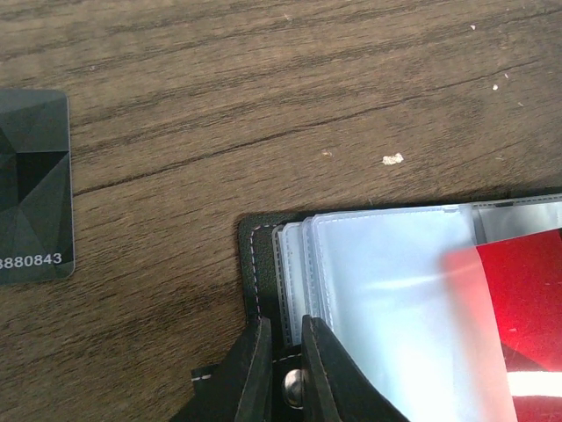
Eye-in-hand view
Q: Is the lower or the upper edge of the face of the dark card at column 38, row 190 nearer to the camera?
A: lower
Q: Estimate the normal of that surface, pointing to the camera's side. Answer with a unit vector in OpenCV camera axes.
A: (0.25, -0.15, -0.96)
